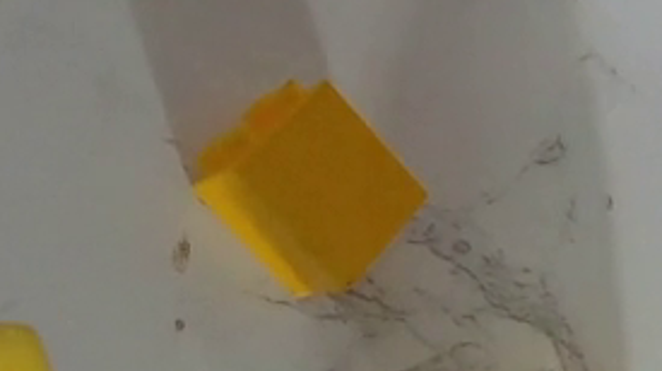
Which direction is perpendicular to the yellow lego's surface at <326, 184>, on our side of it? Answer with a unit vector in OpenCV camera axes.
x=0.37, y=-0.11, z=-0.92

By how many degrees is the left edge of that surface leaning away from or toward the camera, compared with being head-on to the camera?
toward by 21 degrees

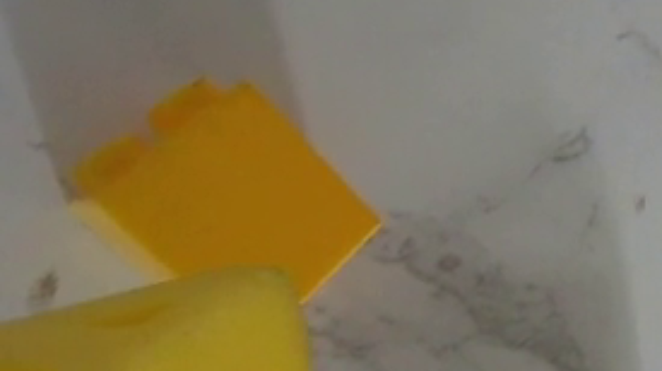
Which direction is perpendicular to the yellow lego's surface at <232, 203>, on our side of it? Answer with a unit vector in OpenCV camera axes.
x=0.27, y=-0.01, z=-0.96

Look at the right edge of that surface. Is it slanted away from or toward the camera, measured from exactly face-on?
away

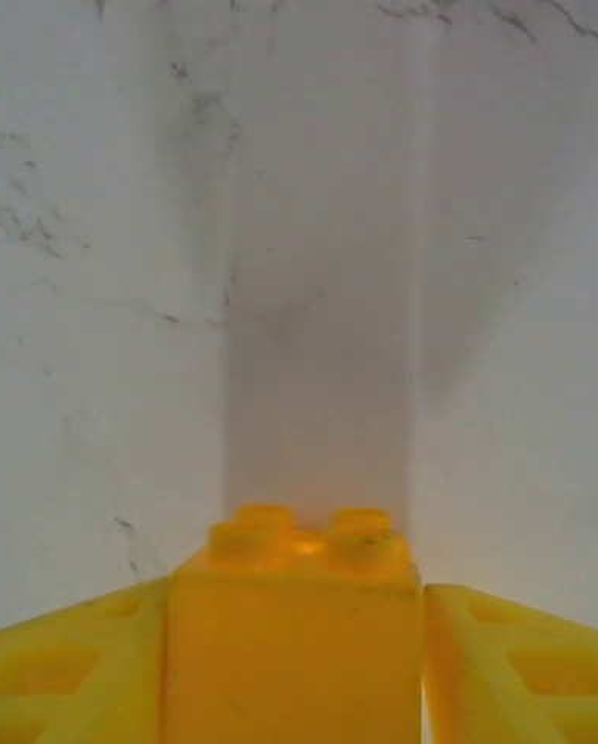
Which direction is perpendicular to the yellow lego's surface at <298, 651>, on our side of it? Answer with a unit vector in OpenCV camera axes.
x=-0.03, y=-0.08, z=-1.00

